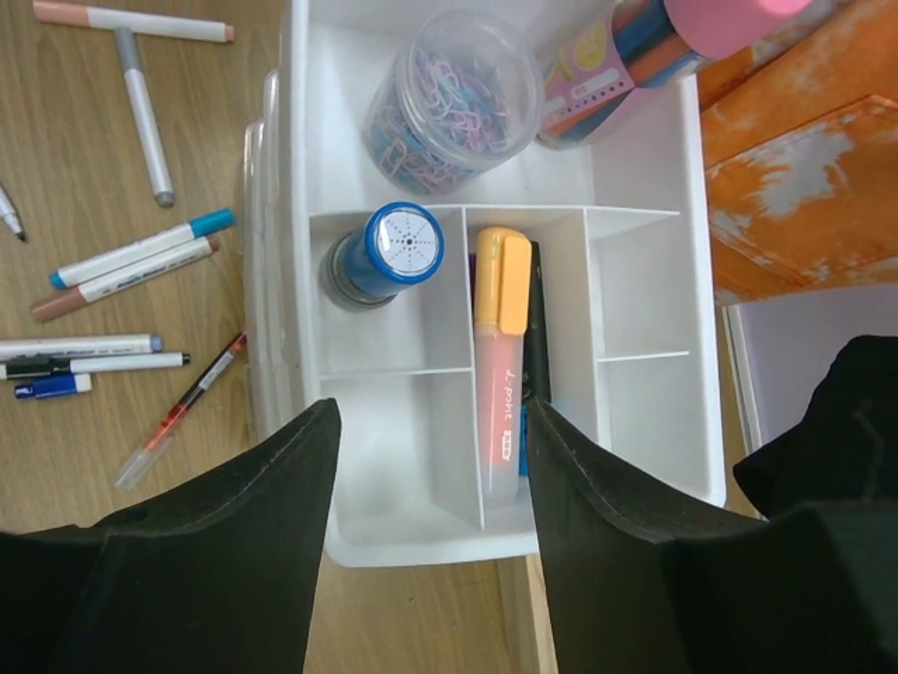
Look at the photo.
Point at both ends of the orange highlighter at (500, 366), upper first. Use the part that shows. (501, 228) and (498, 506)
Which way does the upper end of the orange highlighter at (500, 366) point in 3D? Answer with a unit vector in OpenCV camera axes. [0.01, -1.00, -0.03]
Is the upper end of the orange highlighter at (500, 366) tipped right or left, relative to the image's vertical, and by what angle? Right by 1°
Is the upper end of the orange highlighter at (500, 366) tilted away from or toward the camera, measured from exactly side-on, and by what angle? Toward the camera by 5°
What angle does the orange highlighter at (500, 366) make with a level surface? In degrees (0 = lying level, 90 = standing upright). 4°
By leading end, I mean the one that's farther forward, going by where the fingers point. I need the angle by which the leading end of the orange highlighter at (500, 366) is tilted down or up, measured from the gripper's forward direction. Up by 42°
